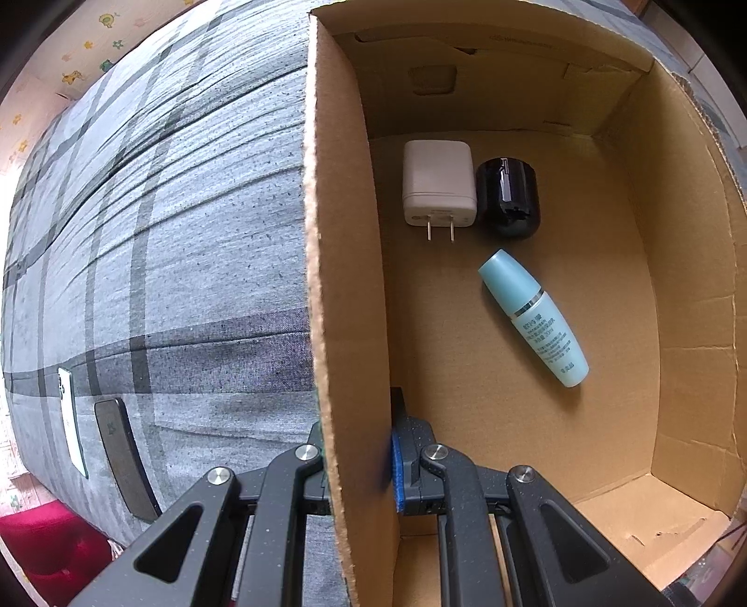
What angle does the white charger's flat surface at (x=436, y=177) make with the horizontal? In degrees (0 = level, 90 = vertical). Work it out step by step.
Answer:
Normal (right, down, forward): [-0.15, -0.15, -0.98]
Up: [-0.16, -0.13, -0.98]
Result: 1 degree.
